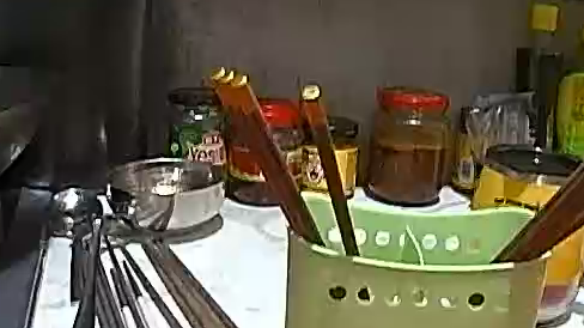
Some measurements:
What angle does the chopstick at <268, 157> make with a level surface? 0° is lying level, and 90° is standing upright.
53°.
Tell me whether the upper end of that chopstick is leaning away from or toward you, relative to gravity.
Toward.
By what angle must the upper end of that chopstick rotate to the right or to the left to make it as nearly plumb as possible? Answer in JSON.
{"turn": "right", "degrees": 25}
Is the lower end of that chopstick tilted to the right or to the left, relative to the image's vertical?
Right.
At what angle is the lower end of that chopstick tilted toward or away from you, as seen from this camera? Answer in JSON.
{"direction": "away", "degrees": 42}
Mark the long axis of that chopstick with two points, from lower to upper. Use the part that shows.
<315, 247> and <220, 68>
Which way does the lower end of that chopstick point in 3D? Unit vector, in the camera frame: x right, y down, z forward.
(0.33, 0.66, 0.67)
